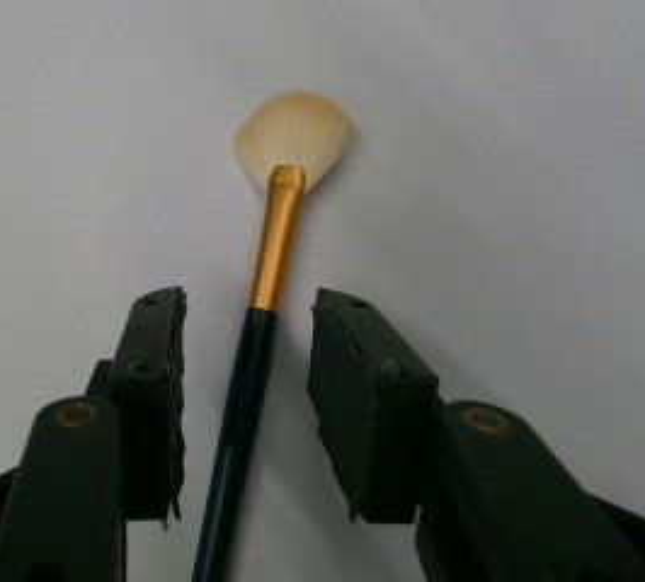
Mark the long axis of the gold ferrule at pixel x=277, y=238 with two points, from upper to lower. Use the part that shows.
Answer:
x=291, y=165 and x=263, y=309
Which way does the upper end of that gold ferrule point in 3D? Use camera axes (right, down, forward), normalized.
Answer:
x=0.16, y=-0.96, z=0.24
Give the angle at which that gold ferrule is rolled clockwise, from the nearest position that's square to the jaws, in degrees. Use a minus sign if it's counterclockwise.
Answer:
13
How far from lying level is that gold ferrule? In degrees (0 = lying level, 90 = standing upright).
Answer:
2 degrees
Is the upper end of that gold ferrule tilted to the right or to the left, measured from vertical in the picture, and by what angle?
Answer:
11 degrees right
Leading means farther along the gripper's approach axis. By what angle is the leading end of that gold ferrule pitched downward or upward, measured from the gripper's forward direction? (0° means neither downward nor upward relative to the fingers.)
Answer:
61 degrees up
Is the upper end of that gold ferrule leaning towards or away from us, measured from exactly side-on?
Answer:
Away
